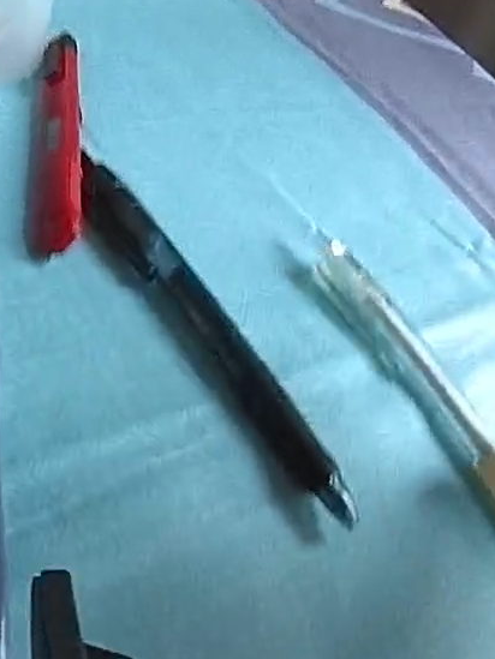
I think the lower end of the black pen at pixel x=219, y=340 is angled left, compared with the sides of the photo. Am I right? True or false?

False

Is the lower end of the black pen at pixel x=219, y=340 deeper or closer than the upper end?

Closer

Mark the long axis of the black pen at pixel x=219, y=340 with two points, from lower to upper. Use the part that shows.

x=352, y=525 and x=76, y=162

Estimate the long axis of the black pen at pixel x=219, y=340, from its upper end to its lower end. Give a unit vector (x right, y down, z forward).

[0.58, 0.73, -0.36]

